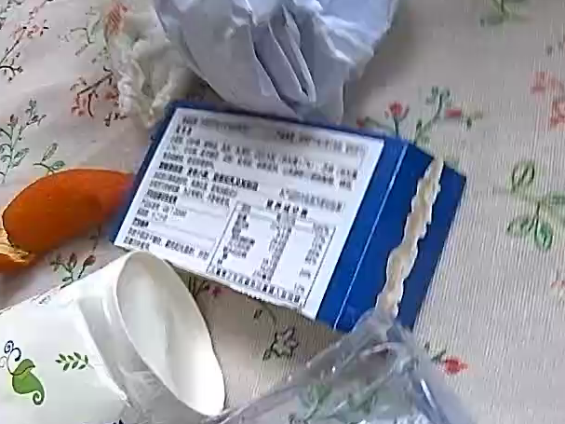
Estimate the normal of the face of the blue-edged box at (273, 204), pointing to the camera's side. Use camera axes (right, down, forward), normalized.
[-0.41, -0.38, -0.83]
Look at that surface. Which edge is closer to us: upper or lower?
lower
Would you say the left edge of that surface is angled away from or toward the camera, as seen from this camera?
away
